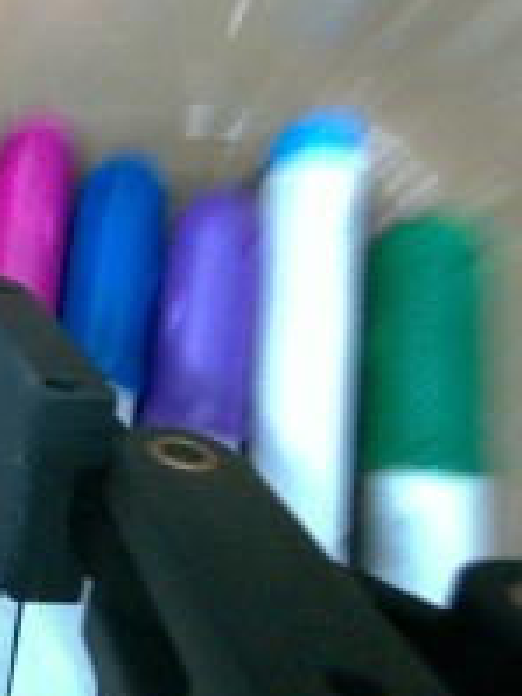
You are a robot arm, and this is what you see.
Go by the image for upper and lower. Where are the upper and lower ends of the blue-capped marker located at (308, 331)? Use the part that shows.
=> (313, 113) and (303, 552)
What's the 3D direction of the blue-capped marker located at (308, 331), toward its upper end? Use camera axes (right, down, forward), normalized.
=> (0.04, -0.98, 0.18)
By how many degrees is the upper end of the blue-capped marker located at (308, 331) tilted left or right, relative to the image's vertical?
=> right by 1 degree
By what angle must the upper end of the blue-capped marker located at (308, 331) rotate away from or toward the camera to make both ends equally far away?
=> turn it toward the camera by 12 degrees
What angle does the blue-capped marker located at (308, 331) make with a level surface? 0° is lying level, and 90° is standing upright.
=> 2 degrees
